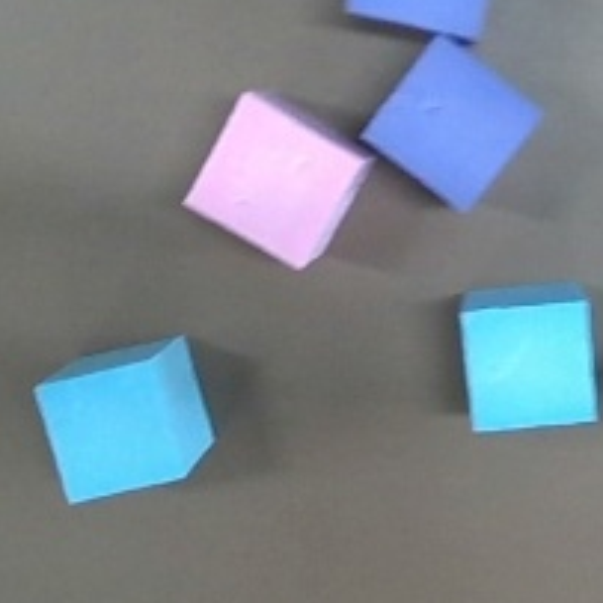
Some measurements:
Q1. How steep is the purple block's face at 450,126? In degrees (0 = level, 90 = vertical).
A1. 1°

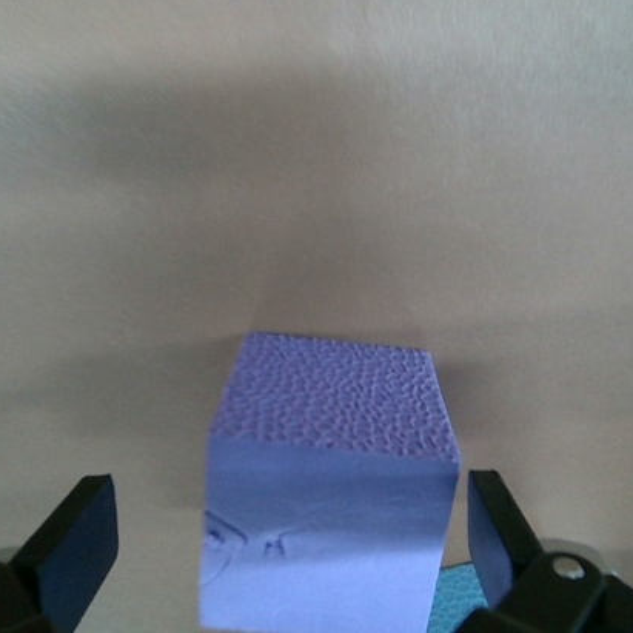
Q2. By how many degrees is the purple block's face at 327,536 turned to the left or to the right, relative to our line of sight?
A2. To the left by 4°

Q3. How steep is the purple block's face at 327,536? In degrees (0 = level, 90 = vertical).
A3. 2°

